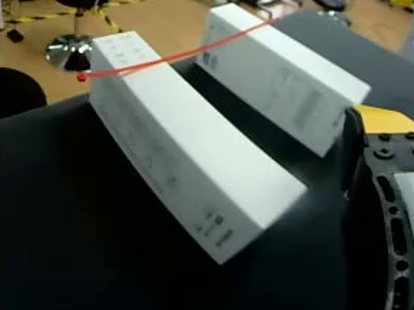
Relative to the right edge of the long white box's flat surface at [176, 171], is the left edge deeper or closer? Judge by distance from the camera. Deeper.
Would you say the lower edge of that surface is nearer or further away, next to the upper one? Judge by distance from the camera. Further away.
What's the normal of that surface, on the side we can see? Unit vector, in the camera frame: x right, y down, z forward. x=-0.72, y=0.41, z=-0.56
